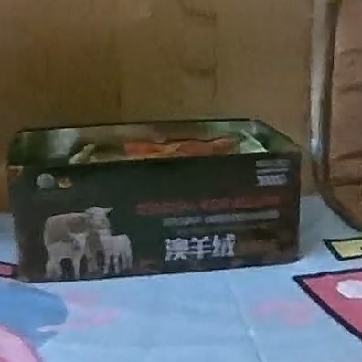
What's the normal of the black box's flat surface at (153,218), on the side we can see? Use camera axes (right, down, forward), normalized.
(0.19, 0.25, -0.95)
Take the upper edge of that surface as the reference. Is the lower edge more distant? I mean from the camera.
Yep.
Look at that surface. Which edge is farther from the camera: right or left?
The right edge.
